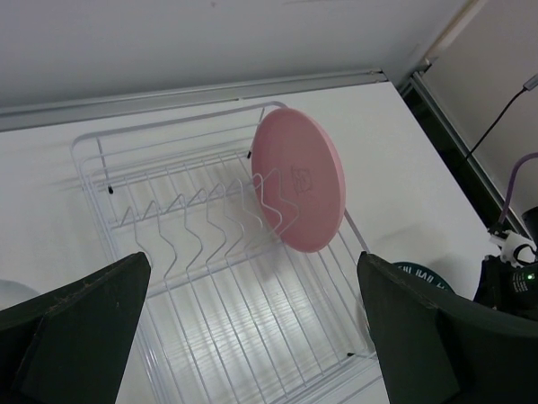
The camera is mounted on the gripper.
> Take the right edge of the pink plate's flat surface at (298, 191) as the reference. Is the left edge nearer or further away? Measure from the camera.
further away
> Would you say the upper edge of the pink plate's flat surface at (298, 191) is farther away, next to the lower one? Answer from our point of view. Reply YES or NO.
NO
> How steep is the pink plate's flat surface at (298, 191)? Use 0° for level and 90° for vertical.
85 degrees
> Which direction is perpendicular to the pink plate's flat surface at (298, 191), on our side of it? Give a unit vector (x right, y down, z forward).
(-0.83, 0.20, -0.53)
